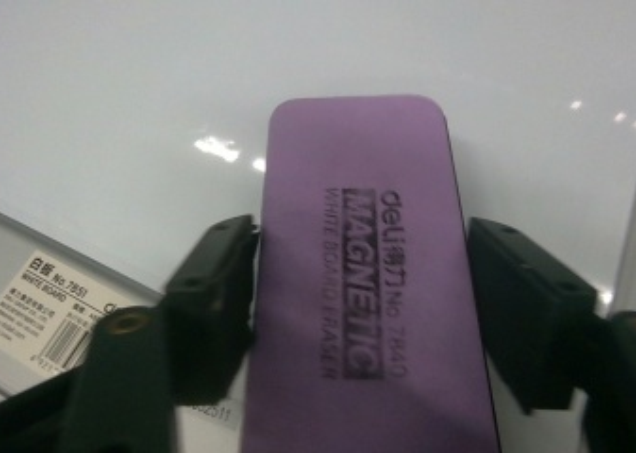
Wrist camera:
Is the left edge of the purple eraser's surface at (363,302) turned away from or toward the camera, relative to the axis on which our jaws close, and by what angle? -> 5° away
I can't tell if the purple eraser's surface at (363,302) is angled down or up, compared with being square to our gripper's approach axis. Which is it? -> up
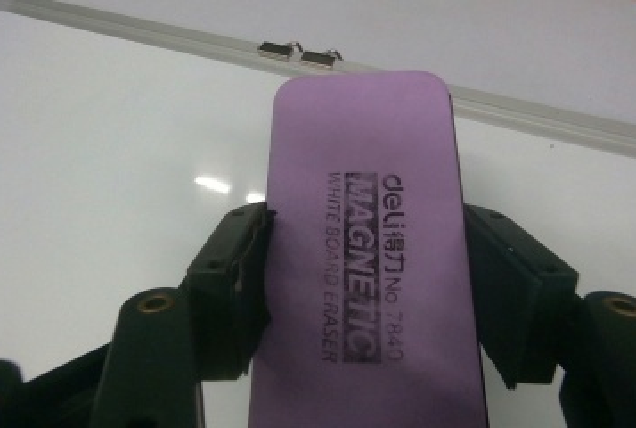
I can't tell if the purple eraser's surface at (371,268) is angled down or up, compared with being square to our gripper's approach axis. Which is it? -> up
